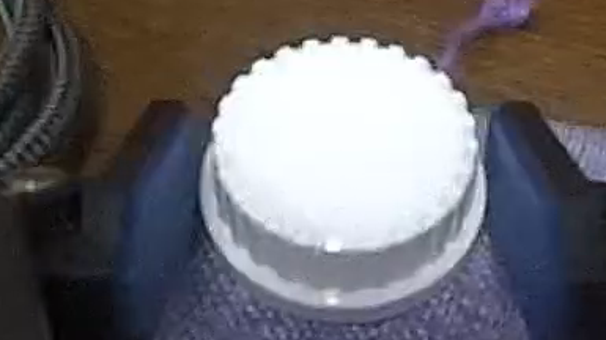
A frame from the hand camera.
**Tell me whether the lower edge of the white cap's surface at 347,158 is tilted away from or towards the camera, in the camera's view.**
towards

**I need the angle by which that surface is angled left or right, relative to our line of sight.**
left by 2 degrees

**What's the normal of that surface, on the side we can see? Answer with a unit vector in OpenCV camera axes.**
x=-0.06, y=-0.63, z=-0.78

